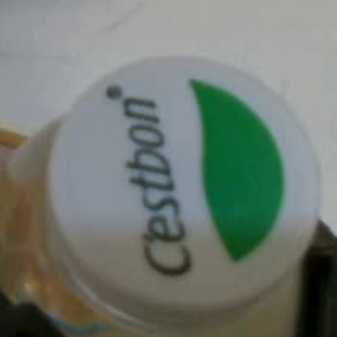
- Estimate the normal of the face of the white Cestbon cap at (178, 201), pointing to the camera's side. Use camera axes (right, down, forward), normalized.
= [0.19, -0.52, -0.84]
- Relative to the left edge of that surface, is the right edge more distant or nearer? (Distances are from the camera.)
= more distant
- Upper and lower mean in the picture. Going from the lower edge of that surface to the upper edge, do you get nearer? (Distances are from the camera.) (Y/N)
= N
